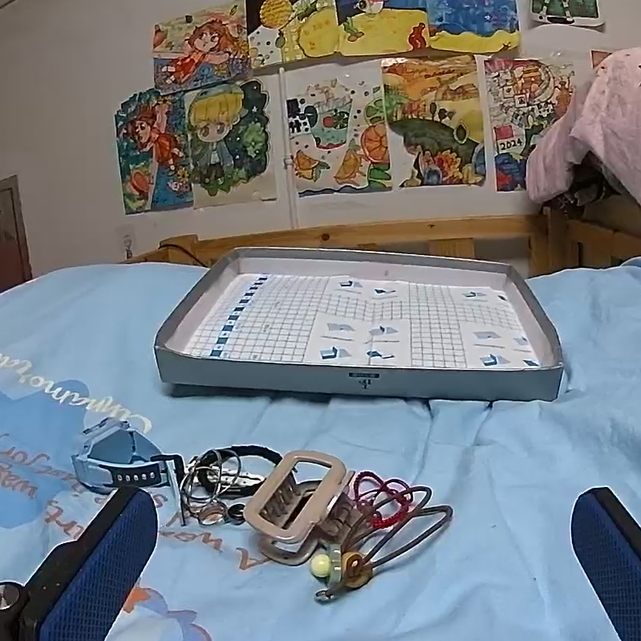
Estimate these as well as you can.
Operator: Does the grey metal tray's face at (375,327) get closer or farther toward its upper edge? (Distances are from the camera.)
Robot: Farther
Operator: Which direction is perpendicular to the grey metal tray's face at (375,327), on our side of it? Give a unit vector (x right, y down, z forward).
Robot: x=-0.06, y=-0.86, z=-0.51
